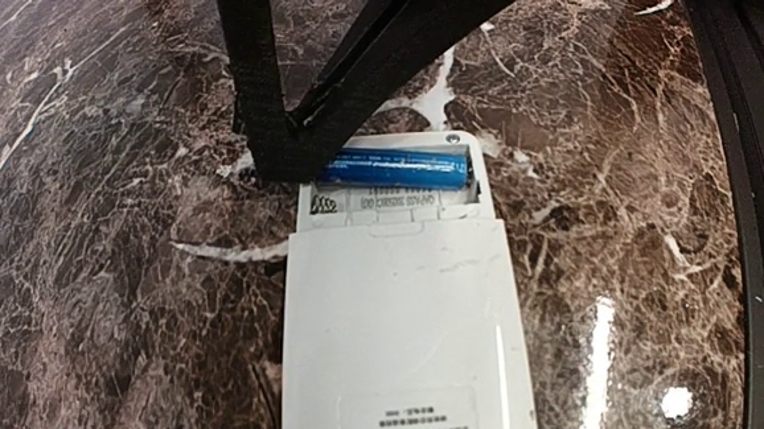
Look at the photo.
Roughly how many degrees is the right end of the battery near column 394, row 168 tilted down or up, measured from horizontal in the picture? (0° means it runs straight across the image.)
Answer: 3° down
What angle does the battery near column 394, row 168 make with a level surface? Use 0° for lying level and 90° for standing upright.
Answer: 3°
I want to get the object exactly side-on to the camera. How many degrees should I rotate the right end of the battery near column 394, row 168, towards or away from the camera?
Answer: turn it 5° away from the camera
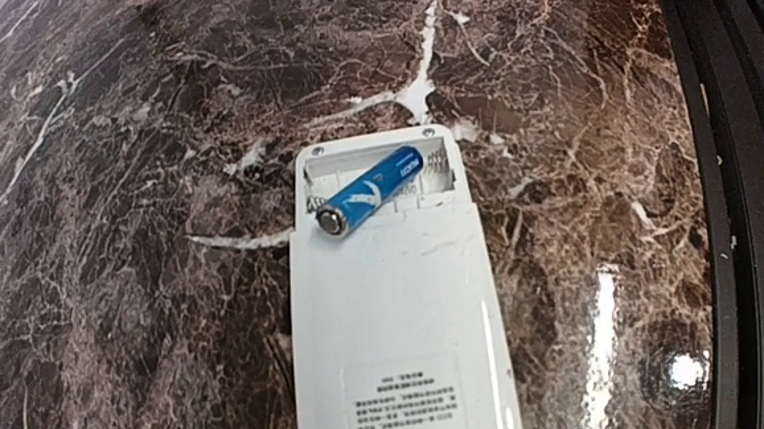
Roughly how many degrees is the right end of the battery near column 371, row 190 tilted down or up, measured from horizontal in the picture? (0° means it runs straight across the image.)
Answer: 38° up
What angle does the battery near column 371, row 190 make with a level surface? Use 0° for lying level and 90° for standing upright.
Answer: 22°
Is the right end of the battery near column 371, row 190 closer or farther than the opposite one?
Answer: farther
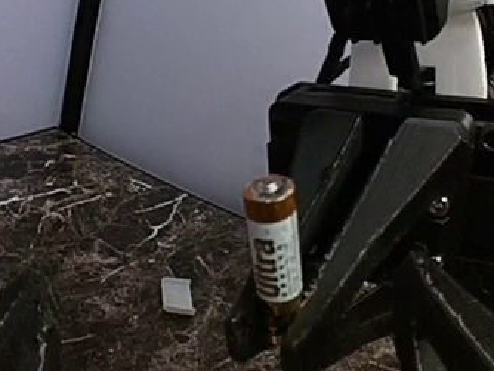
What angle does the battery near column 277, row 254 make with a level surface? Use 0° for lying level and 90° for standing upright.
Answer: 69°
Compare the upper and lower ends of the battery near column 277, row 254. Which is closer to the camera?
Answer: the upper end
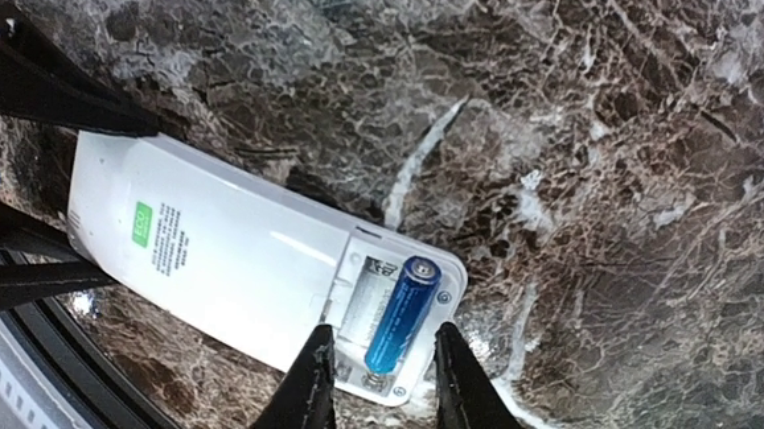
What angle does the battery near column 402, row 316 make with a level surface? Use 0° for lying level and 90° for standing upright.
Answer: 3°
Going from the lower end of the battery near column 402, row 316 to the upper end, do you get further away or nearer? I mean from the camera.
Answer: nearer
